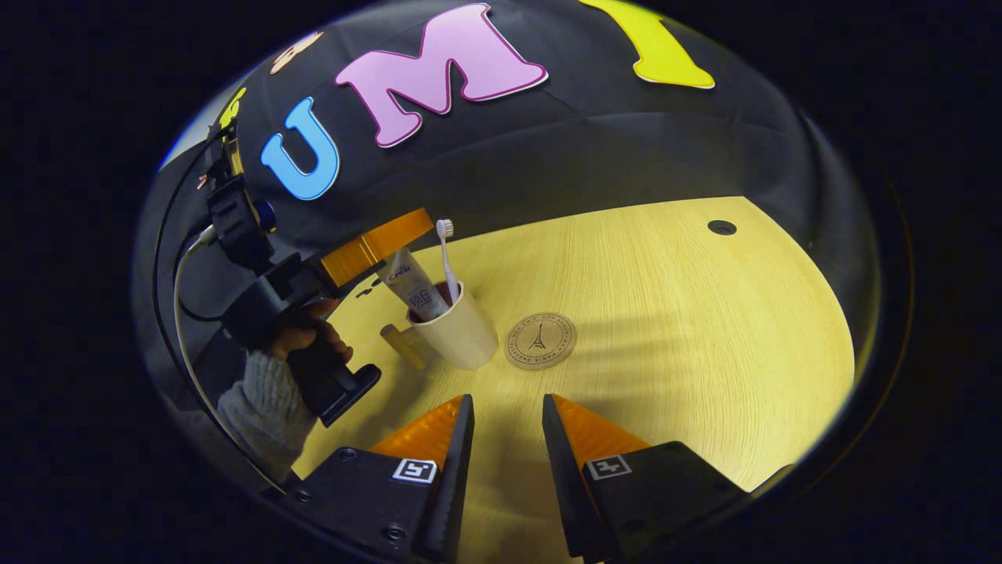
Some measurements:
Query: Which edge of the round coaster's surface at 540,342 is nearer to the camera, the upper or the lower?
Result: the lower edge
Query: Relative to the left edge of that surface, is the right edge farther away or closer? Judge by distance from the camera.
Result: closer
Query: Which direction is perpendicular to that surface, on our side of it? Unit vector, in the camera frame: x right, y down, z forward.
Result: x=-0.43, y=-0.72, z=-0.55
